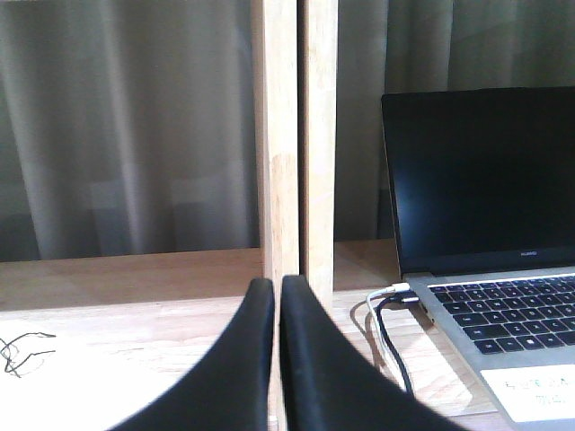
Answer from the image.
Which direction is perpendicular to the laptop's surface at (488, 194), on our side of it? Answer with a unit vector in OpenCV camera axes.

(0.10, -0.09, -0.99)

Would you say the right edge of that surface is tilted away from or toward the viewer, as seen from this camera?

away from the viewer

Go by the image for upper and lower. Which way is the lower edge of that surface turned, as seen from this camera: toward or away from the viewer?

toward the viewer

